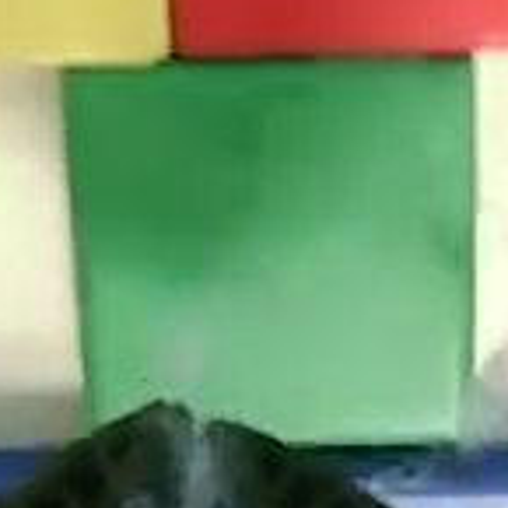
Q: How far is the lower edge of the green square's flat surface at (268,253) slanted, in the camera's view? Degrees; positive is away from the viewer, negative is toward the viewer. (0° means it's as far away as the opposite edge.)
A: 19
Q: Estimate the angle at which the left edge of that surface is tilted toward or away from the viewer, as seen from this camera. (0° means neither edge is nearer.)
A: away from the viewer by 4 deg
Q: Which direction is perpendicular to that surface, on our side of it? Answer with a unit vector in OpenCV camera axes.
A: x=-0.07, y=0.33, z=-0.94
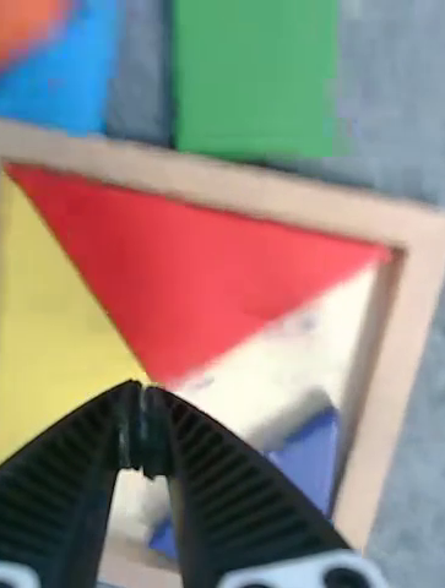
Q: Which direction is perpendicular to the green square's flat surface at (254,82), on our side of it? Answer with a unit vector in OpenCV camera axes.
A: x=-0.06, y=0.21, z=-0.98
